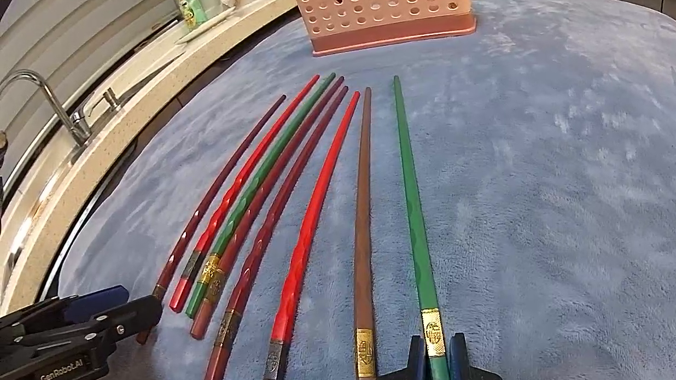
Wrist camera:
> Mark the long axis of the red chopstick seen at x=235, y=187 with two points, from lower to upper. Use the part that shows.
x=173, y=311 and x=318, y=75
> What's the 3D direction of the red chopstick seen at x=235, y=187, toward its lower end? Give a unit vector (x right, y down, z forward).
[-0.33, 0.73, -0.60]
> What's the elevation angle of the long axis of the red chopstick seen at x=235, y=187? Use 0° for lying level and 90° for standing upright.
0°
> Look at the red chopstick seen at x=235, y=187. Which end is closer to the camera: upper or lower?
The lower end
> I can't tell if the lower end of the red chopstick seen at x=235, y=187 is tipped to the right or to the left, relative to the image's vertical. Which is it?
To the left
